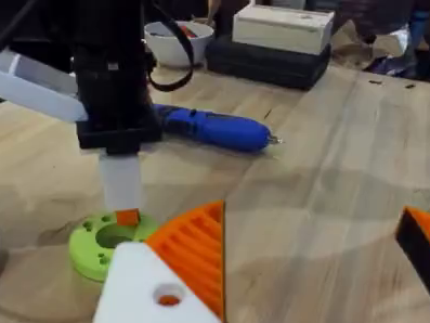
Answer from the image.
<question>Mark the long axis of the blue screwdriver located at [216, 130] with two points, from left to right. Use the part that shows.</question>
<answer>[152, 116] and [280, 143]</answer>
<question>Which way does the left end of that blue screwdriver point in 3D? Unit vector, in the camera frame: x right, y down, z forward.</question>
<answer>x=-0.92, y=-0.21, z=0.32</answer>
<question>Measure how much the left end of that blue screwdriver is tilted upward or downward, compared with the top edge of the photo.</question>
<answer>Up by 12°.</answer>
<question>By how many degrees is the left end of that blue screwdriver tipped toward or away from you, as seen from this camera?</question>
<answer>Away by 20°.</answer>
